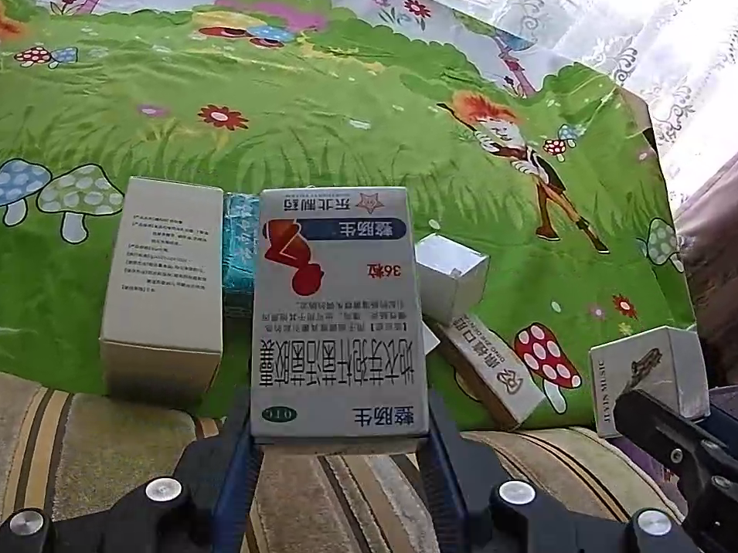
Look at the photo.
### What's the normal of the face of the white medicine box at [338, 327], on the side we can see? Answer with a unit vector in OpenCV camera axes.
x=0.11, y=-0.46, z=-0.88

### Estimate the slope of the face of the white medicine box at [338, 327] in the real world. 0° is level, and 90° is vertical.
20°.

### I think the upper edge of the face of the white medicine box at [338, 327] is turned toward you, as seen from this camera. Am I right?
Nope.

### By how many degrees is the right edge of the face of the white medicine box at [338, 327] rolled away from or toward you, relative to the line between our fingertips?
2° away.

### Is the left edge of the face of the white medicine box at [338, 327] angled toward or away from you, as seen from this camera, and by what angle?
3° toward.

